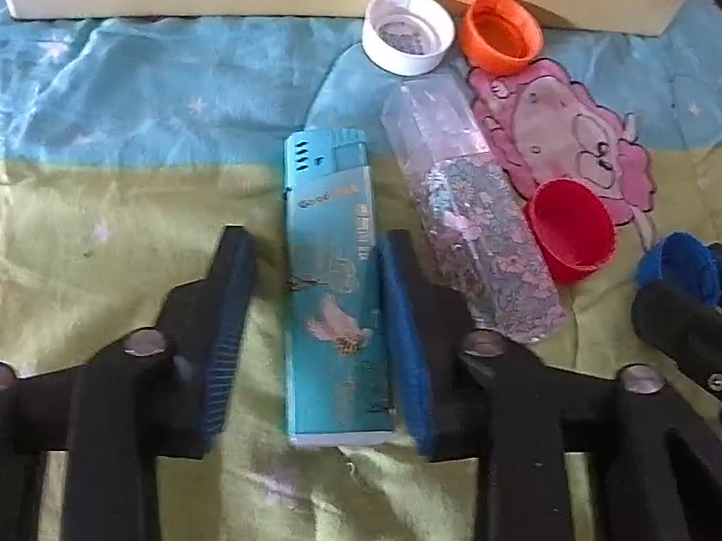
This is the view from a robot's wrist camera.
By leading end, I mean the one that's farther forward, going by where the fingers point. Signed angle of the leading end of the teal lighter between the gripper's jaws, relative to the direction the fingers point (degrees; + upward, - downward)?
35
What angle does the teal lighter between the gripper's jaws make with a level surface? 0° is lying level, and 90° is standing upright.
1 degree
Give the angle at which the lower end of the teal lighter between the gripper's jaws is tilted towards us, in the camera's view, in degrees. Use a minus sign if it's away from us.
21
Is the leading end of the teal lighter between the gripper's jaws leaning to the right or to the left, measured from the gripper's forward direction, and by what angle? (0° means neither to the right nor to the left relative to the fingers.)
left by 2 degrees
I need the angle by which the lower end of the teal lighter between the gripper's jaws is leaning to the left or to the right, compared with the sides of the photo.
right by 3 degrees
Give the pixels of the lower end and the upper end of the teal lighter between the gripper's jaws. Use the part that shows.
(341, 445) and (324, 128)
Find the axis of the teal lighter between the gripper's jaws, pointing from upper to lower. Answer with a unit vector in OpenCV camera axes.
x=0.08, y=0.93, z=-0.36
